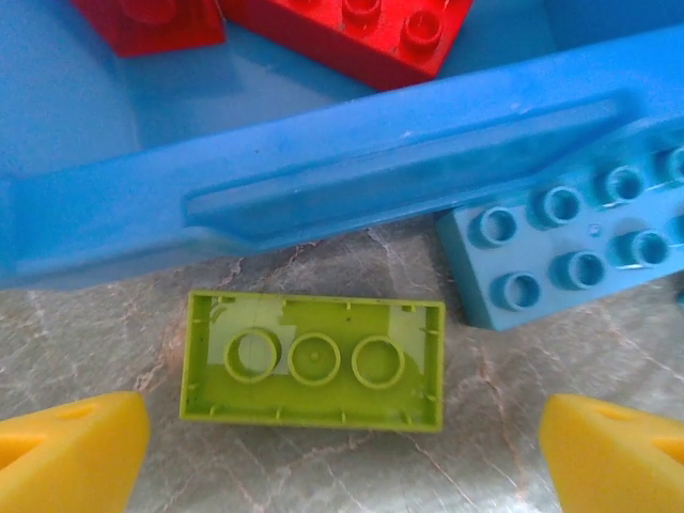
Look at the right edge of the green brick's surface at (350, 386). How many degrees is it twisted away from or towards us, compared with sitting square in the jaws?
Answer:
1 degree away
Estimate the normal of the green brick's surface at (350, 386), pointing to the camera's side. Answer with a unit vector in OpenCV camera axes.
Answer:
x=0.00, y=-0.13, z=-0.99
